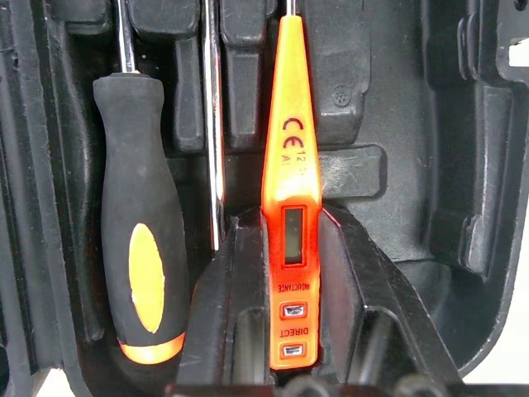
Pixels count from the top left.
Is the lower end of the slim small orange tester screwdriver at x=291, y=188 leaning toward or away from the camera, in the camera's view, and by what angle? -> away by 7°
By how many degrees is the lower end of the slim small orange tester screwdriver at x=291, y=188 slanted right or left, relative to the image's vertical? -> right by 1°
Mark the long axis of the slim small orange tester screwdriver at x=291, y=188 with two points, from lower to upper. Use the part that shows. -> x=293, y=369 and x=288, y=0
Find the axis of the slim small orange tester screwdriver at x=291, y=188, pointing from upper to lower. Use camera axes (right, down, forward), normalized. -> [0.02, 0.99, 0.12]
